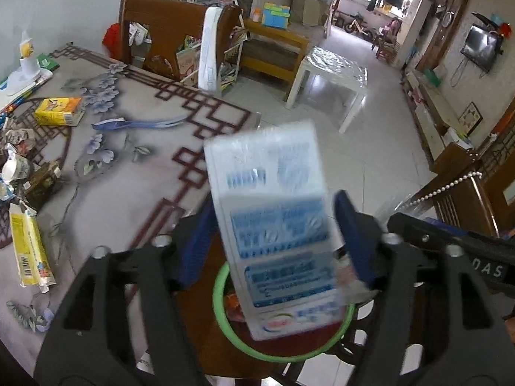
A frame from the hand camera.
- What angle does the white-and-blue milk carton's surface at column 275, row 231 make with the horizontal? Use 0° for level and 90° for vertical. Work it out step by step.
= Normal (right, down, forward): [0.06, 0.11, -0.99]
Up: [0.17, -0.53, -0.83]
Result: 39°
